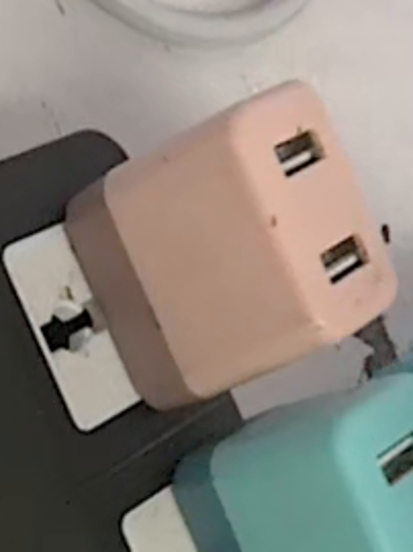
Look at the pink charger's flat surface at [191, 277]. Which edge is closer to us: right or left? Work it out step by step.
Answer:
Normal (right, down, forward): (-0.61, 0.28, -0.74)
Result: Right
